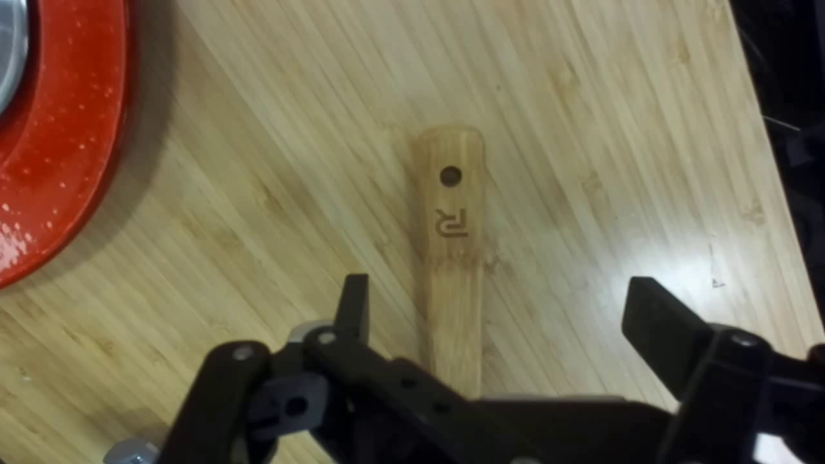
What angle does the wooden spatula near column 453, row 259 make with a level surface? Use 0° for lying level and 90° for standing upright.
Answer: 2 deg.
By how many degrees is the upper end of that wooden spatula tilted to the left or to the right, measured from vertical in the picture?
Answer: 1 deg left.
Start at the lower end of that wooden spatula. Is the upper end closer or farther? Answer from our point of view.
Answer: Closer.
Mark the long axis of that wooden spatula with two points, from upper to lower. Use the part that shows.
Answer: column 451, row 125 and column 455, row 397
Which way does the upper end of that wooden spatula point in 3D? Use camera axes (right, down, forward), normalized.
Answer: x=-0.05, y=-0.89, z=-0.44
